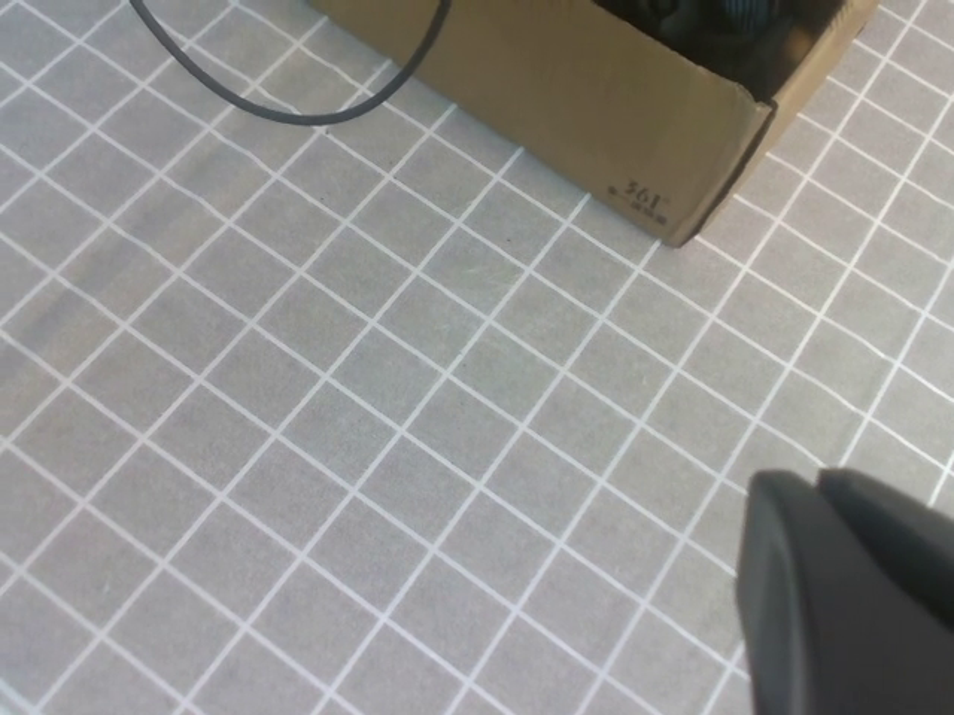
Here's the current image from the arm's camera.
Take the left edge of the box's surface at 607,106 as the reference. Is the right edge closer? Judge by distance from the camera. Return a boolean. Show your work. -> Normal (right, down, forward): (-0.58, 0.73, -0.36)
Result: True
